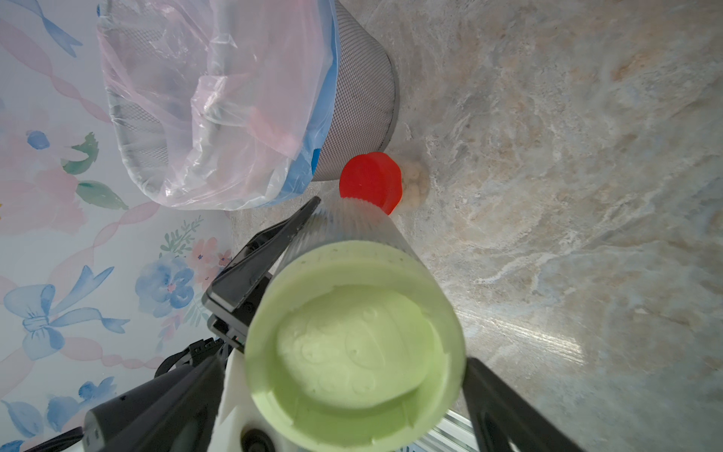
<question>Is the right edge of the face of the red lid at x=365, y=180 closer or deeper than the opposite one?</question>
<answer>closer</answer>
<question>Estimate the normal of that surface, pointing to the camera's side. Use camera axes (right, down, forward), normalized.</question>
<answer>x=-0.52, y=0.14, z=-0.84</answer>
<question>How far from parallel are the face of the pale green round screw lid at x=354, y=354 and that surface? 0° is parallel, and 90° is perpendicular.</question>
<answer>35°</answer>
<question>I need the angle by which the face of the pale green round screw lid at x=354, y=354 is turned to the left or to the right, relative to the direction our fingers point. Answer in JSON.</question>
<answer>{"direction": "right", "degrees": 1}</answer>
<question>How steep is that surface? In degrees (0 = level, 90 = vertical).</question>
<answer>38°</answer>
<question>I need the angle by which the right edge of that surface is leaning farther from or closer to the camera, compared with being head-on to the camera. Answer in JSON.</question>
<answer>{"direction": "farther", "degrees": 3}</answer>
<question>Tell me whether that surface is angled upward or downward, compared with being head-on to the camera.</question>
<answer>down</answer>
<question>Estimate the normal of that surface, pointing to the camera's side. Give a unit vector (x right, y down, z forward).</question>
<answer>x=0.07, y=0.25, z=-0.96</answer>
